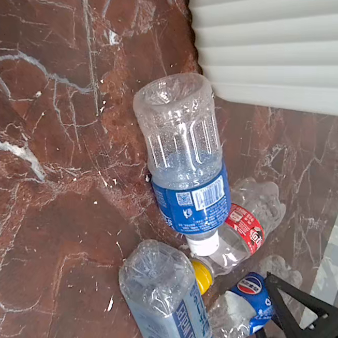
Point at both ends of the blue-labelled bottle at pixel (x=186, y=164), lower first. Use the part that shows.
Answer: (x=203, y=255) and (x=170, y=75)
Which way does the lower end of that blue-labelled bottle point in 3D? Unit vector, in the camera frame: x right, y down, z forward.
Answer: (0.18, 0.86, 0.49)
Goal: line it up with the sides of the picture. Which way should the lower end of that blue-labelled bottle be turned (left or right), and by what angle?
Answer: Turn it 10 degrees left
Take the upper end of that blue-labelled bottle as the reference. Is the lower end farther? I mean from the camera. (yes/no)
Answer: Yes
